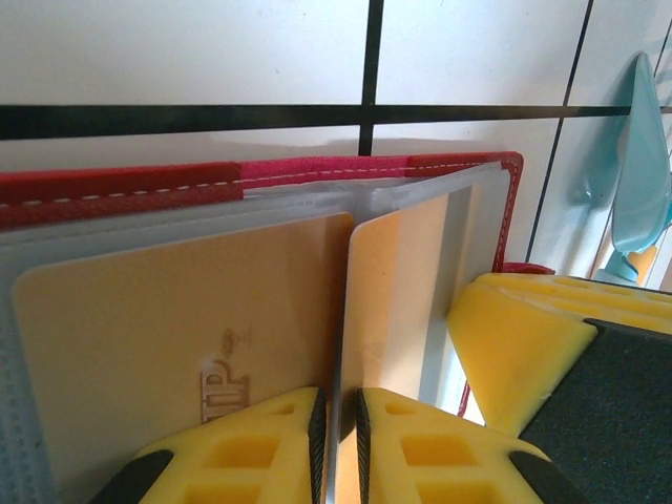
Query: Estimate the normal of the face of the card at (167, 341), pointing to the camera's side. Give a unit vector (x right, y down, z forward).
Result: [0.66, 0.32, -0.68]
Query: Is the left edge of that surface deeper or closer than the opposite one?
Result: Closer
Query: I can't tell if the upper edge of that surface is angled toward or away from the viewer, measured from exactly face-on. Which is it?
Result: Toward
